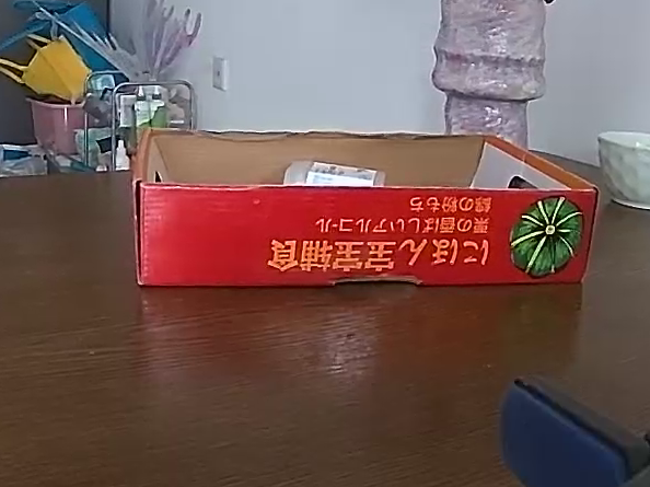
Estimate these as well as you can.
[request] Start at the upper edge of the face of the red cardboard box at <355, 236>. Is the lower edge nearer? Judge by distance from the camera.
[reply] no
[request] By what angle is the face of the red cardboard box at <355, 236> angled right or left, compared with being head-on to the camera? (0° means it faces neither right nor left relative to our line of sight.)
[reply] right by 15 degrees
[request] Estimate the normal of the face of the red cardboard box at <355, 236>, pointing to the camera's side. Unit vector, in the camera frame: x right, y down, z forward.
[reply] [0.20, 0.32, -0.92]
